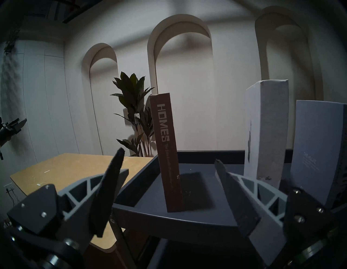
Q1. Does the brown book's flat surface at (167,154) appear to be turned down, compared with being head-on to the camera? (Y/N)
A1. Y

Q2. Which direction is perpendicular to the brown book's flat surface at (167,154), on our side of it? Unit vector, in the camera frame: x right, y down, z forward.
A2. [0.05, 0.21, -0.98]

